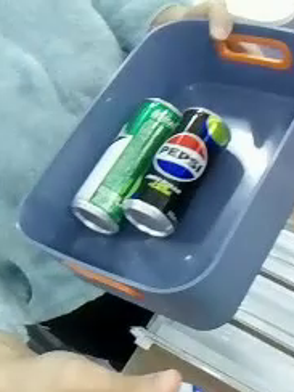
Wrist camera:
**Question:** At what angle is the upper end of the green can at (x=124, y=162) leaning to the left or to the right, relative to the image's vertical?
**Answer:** Right by 34°

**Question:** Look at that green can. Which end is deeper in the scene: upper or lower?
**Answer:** Upper

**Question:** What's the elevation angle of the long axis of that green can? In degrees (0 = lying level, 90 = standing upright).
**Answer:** 4°

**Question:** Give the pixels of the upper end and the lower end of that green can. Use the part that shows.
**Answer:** (x=166, y=101) and (x=84, y=224)

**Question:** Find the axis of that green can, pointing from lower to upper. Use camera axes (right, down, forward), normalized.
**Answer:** (0.51, -0.82, 0.27)

